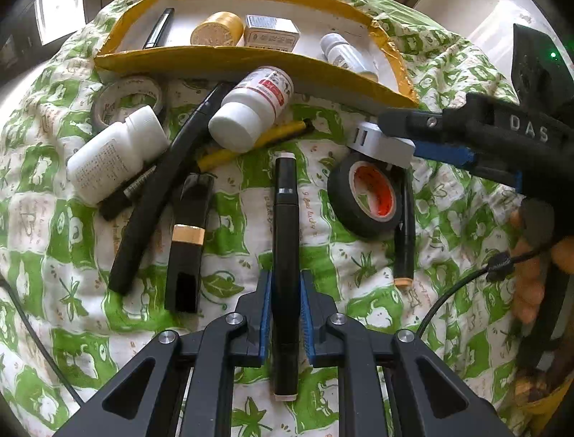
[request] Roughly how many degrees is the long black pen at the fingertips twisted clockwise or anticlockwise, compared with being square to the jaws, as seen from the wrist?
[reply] 0 degrees
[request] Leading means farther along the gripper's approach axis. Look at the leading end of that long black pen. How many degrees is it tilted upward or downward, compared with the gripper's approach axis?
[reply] Up by 55 degrees
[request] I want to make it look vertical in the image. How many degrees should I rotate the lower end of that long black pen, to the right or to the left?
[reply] 0 degrees
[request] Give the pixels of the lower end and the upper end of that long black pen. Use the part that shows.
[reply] (285, 400) and (285, 152)
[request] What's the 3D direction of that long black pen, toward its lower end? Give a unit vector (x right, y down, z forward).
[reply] x=0.00, y=0.94, z=-0.34
